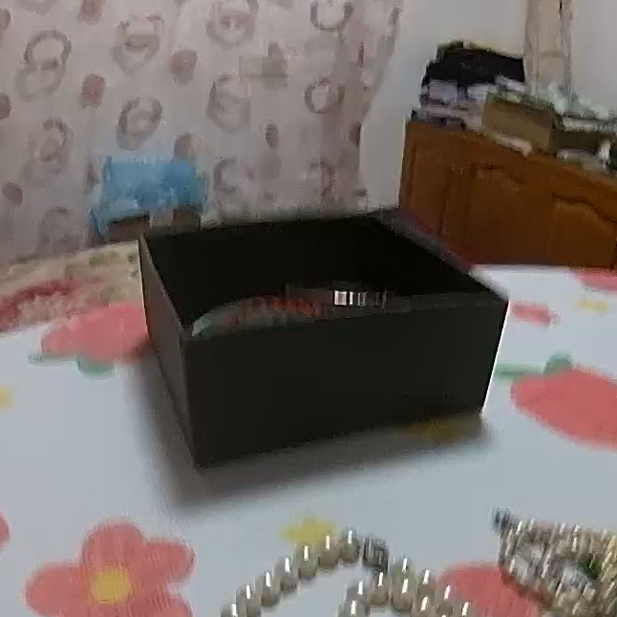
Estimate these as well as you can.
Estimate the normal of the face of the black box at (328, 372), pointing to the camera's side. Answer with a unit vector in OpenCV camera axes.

(0.35, 0.41, -0.84)

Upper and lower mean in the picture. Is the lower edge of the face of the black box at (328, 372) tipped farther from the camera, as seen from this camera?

yes

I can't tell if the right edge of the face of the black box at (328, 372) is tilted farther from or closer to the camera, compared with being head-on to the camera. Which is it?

farther

